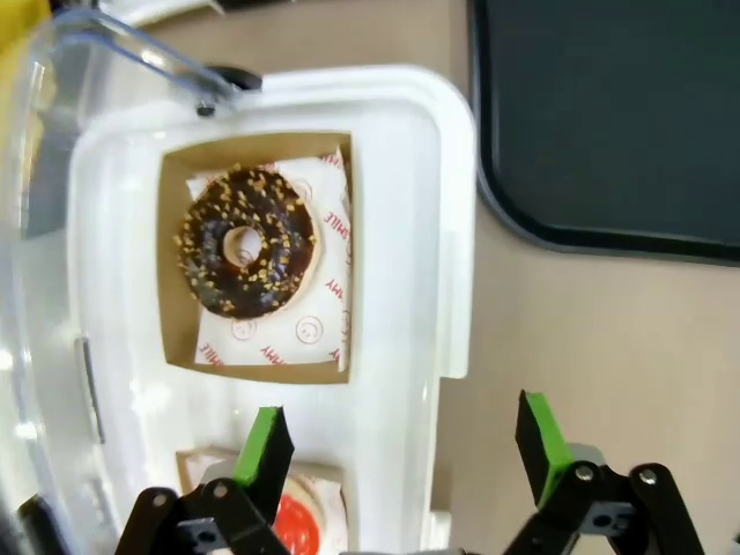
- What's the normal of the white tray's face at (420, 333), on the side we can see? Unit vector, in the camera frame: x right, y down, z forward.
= x=-0.18, y=0.10, z=-0.98
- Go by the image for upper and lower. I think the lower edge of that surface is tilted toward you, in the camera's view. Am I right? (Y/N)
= N
